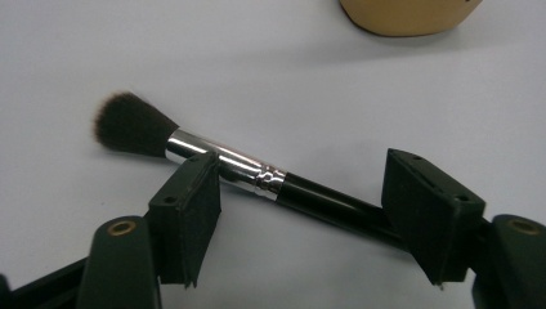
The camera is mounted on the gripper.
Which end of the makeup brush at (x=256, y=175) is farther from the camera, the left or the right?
The left end
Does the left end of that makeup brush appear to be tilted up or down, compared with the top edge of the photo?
Up
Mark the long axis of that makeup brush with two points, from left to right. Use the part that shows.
(x=99, y=110) and (x=409, y=237)
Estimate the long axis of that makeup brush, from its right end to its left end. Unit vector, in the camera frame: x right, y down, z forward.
[-0.92, -0.37, 0.12]
